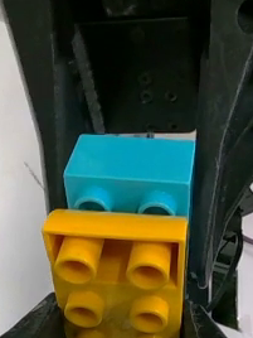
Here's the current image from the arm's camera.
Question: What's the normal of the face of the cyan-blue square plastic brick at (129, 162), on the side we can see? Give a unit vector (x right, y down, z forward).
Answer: [-0.05, -0.79, -0.61]

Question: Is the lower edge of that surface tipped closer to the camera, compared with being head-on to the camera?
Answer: Yes.

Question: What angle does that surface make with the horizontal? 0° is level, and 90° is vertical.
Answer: 27°.

